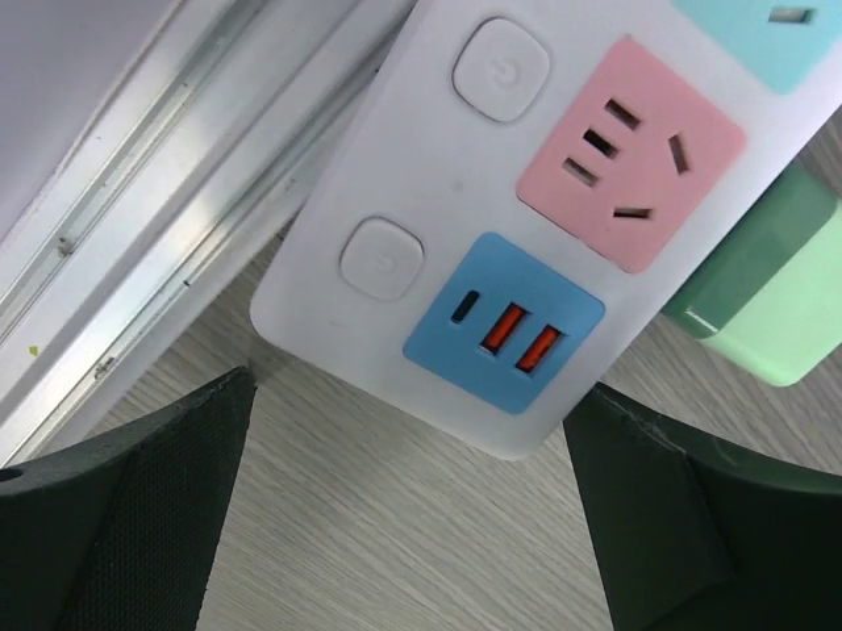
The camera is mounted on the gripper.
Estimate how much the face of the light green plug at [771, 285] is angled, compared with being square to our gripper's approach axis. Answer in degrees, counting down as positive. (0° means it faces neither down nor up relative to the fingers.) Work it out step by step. Normal (right, down, forward): [0.01, 0.37, -0.93]
Fingers: [-0.01, -0.77, 0.64]
Result: -28
